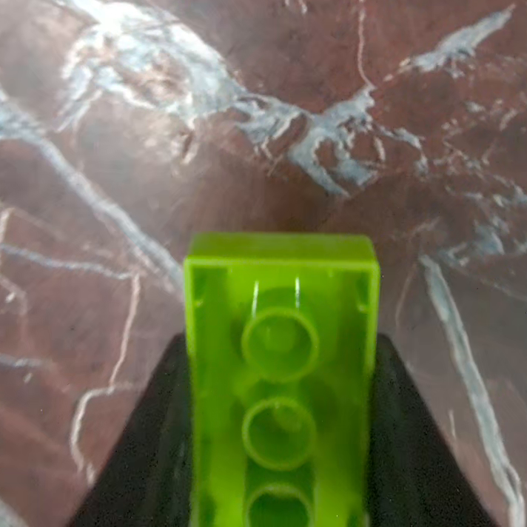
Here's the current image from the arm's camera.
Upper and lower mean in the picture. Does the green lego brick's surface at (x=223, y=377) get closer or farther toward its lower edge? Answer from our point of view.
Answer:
Farther
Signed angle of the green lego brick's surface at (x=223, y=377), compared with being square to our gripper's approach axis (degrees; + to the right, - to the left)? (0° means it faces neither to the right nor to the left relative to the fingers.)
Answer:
-2
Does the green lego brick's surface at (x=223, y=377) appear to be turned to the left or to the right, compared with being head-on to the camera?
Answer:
Left
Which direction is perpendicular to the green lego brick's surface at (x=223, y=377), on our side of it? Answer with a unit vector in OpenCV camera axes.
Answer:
[-0.07, 0.45, -0.89]
